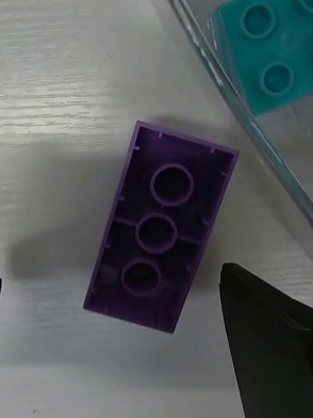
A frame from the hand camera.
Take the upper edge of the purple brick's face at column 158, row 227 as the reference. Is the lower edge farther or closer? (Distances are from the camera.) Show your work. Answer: Normal (right, down, forward): (-0.02, 0.25, -0.97)
Result: Farther
